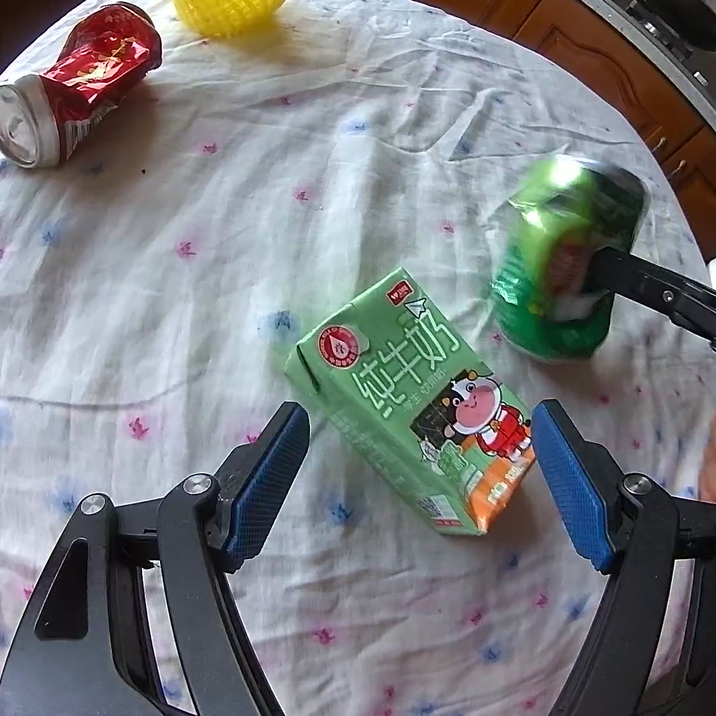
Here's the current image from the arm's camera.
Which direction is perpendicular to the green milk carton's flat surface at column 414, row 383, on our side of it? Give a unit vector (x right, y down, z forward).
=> x=0.31, y=-0.25, z=-0.92
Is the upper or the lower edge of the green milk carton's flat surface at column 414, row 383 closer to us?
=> Lower.
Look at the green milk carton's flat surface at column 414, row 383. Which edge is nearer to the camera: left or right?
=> Left.
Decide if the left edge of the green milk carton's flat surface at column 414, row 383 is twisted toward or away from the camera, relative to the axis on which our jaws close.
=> Toward.
